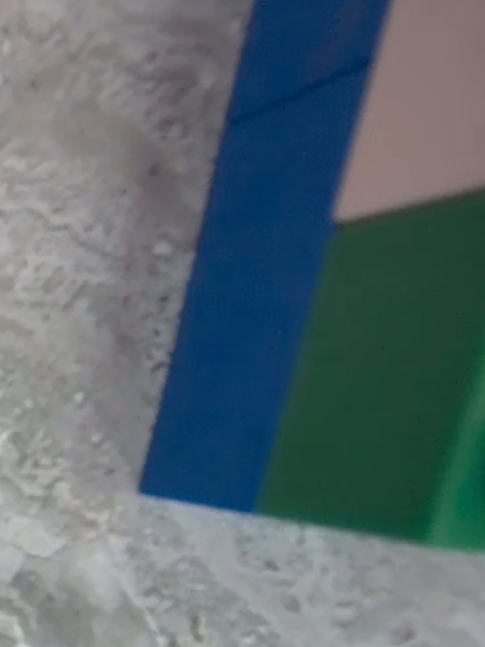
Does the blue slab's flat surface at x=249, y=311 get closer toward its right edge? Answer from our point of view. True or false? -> True
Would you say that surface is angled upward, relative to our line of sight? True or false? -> True
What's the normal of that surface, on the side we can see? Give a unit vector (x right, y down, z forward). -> x=-0.76, y=-0.17, z=-0.63
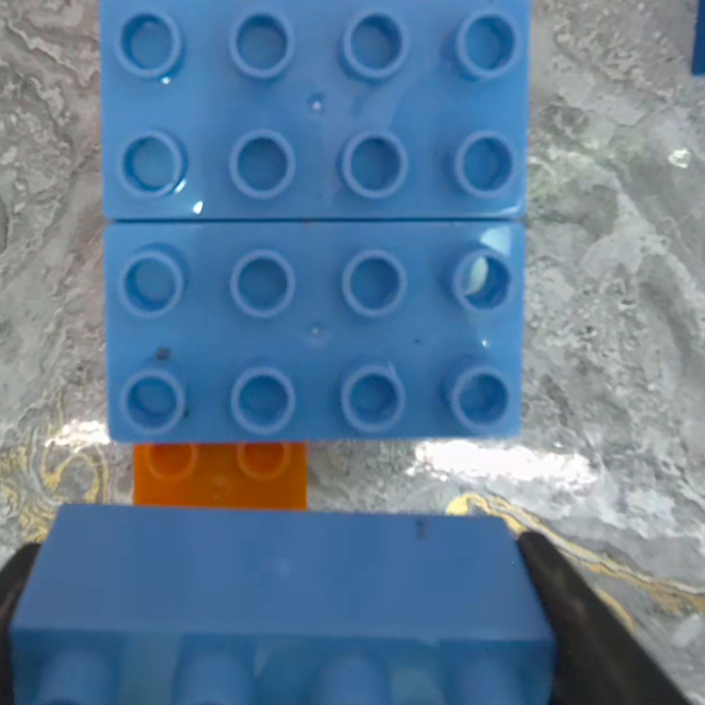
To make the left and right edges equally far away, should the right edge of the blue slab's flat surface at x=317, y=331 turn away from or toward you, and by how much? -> Turn it toward me by 6°
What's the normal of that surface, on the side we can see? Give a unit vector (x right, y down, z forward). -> x=0.14, y=0.30, z=-0.94
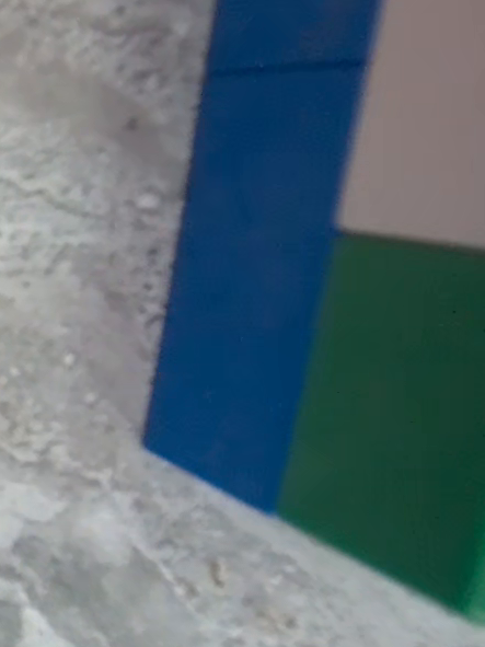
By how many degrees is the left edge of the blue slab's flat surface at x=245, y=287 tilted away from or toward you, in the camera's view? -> Away by 48°
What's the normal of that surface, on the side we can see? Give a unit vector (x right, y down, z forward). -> x=-0.74, y=0.03, z=-0.67
